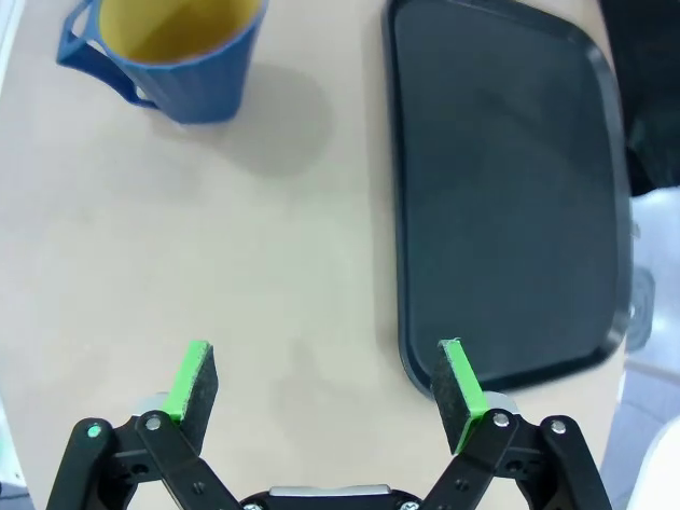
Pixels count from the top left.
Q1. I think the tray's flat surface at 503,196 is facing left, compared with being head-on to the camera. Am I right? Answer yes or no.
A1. no

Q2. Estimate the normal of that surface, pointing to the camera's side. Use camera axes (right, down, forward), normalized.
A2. x=0.22, y=0.04, z=-0.98

